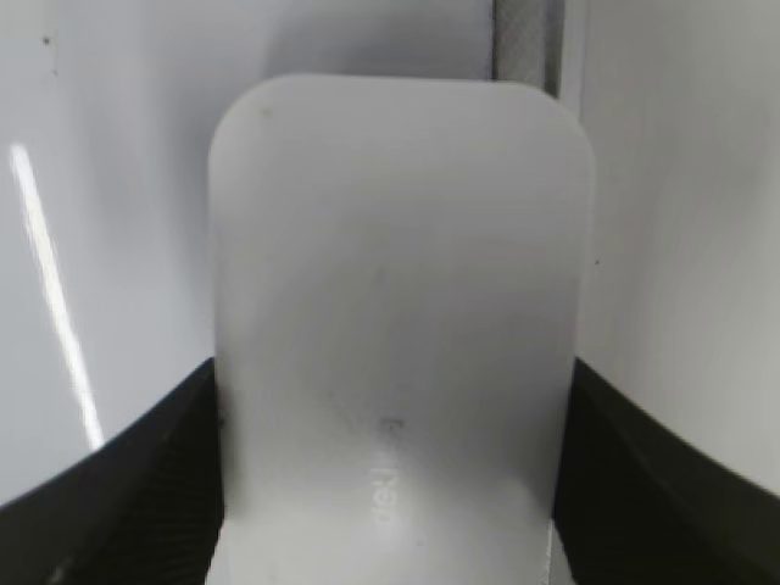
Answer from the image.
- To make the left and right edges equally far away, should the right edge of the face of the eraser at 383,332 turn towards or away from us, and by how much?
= Turn it away from us by 2°
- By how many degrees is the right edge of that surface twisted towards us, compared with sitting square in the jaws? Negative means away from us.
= 3
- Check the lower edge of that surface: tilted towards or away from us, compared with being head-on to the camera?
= Away from us
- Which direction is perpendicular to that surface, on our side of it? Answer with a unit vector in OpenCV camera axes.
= (-0.02, 0.26, -0.96)
